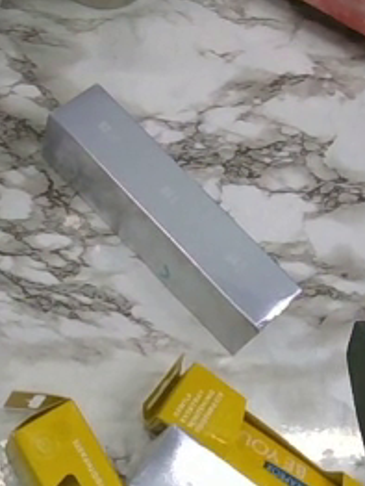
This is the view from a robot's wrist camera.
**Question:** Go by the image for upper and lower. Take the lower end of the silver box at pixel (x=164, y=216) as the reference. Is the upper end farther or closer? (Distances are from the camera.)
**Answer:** Farther

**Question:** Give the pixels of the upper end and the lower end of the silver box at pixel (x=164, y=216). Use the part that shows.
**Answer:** (x=63, y=103) and (x=265, y=327)

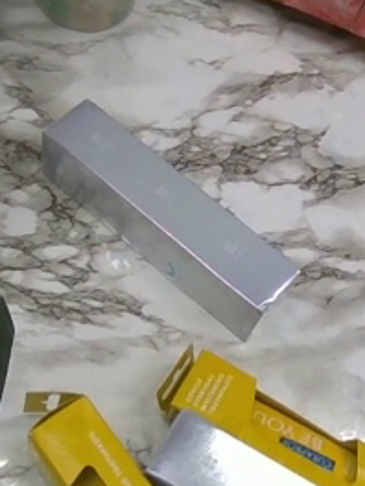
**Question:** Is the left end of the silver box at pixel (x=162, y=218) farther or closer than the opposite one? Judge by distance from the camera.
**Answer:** Farther

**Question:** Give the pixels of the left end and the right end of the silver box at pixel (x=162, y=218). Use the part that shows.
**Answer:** (x=50, y=125) and (x=271, y=308)

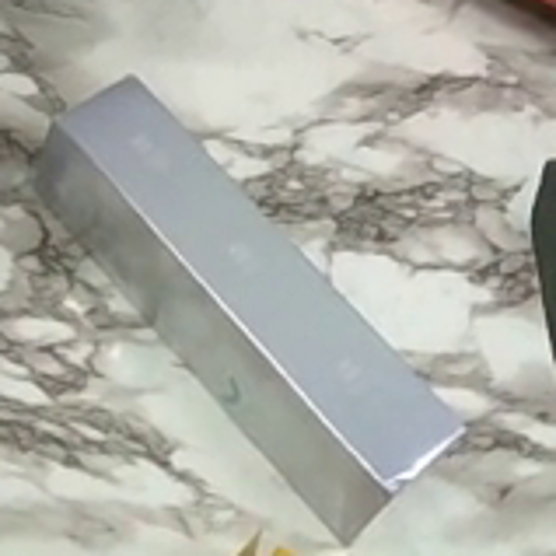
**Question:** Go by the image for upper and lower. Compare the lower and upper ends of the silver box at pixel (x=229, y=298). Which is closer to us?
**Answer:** Lower

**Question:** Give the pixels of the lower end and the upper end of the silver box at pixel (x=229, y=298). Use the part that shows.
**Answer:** (x=401, y=492) and (x=67, y=113)

